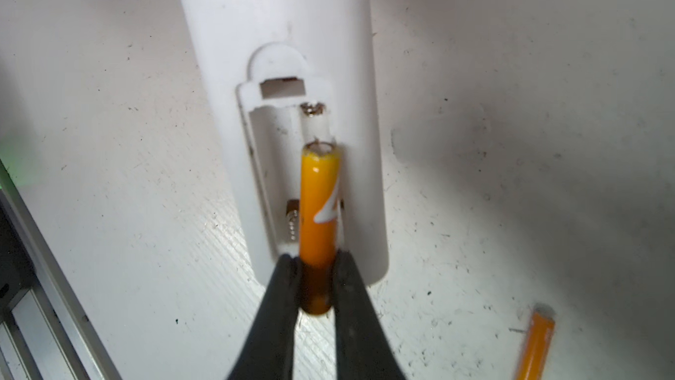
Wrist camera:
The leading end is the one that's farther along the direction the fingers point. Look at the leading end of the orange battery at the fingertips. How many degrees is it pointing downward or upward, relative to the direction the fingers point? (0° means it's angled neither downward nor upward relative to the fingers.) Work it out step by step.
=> Ends: upper (319, 141); lower (316, 314)
Axis, lower to upper (right, down, forward): x=0.04, y=-0.90, z=-0.43
Fingers: x=-0.06, y=-0.69, z=0.72
Result: Up by 71 degrees
